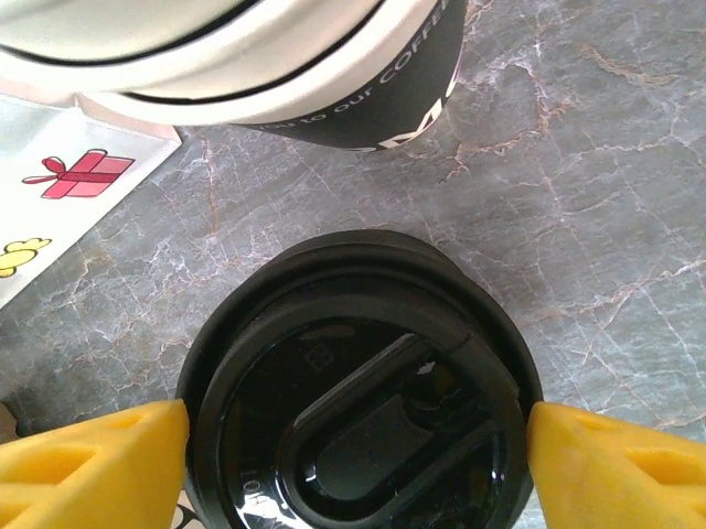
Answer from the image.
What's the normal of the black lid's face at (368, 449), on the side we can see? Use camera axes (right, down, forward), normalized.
[-0.10, 0.14, -0.99]
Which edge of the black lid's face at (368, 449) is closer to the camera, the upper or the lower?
Upper.
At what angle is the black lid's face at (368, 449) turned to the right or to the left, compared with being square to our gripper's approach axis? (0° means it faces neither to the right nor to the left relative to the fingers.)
Left by 5 degrees.
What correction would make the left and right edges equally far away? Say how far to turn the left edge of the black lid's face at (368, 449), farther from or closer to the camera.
Turn it closer to the camera by 4 degrees.
